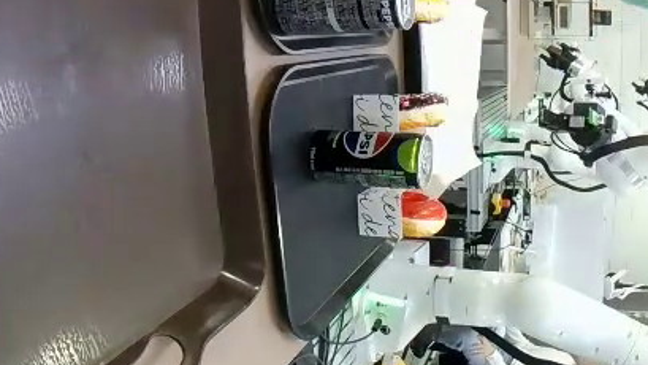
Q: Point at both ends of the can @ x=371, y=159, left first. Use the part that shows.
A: x=309, y=151 and x=432, y=167
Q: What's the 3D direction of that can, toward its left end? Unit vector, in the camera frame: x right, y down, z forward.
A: [-0.82, -0.13, 0.55]
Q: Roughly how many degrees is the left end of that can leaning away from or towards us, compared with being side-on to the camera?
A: 29° away
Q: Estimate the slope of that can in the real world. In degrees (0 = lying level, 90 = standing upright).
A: 80°
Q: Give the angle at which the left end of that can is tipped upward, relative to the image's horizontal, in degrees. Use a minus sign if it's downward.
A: 8
